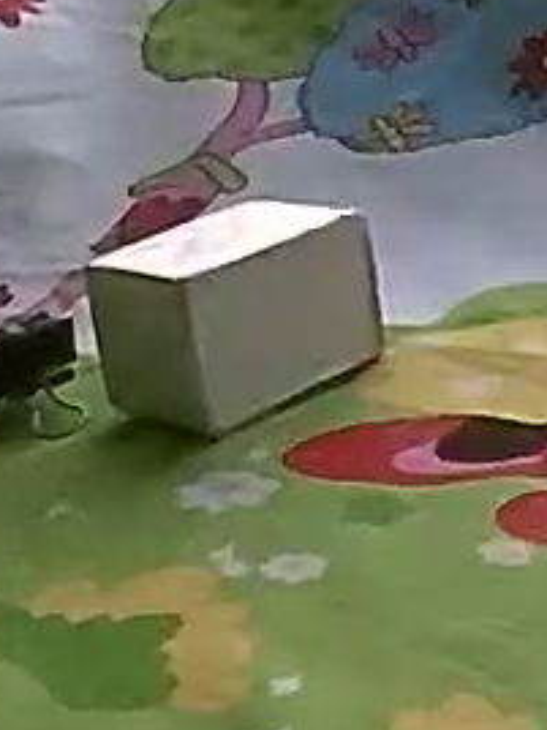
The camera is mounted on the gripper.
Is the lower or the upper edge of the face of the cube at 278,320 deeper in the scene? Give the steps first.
Normal (right, down, forward): [0.52, 0.15, -0.84]
Result: The lower edge.
